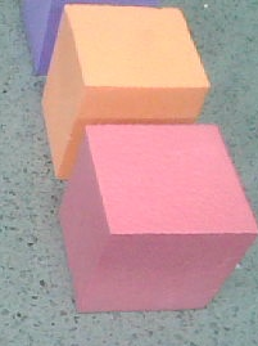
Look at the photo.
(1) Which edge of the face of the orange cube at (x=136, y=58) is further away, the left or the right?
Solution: The right edge.
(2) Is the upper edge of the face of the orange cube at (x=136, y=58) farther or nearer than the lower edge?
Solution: Farther.
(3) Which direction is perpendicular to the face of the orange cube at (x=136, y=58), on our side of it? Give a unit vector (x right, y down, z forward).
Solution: (0.26, -0.67, -0.70)
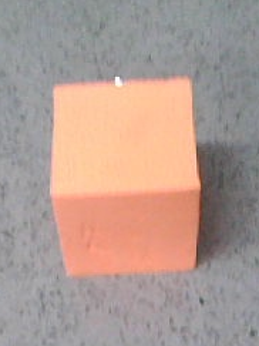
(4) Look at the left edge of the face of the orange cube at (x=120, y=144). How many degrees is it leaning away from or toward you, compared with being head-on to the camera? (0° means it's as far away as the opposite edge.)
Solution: Away from me by 3 degrees.
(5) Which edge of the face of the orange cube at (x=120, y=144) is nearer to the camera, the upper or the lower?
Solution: The lower edge.
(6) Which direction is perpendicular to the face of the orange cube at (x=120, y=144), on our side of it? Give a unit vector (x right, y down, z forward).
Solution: (-0.03, -0.64, -0.76)
